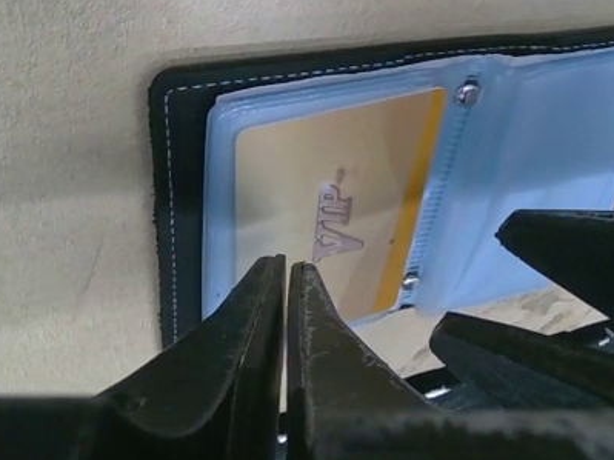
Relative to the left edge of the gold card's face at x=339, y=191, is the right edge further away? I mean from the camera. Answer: Yes
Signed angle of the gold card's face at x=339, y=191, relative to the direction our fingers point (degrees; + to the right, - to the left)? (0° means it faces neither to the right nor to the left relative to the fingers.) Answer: 23
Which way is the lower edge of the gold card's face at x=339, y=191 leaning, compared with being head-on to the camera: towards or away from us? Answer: Away from us
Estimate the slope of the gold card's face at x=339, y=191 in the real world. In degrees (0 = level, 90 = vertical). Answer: 1 degree
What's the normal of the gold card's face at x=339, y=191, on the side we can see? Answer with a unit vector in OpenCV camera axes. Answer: [0.37, 0.67, -0.64]
